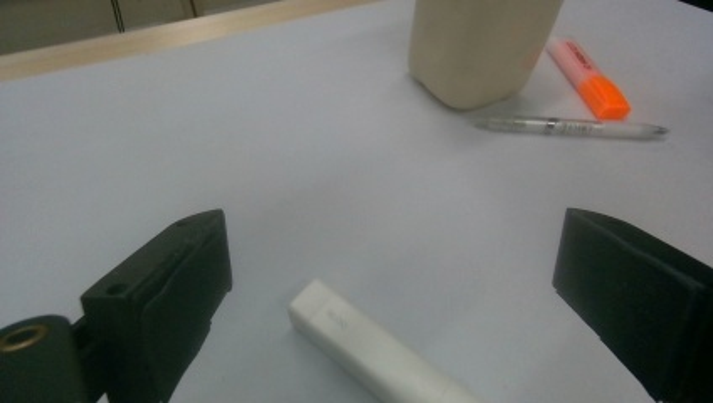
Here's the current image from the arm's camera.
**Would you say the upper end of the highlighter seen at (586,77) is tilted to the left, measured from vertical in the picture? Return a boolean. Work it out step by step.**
Ends: upper (553,37); lower (621,119)
Result: true

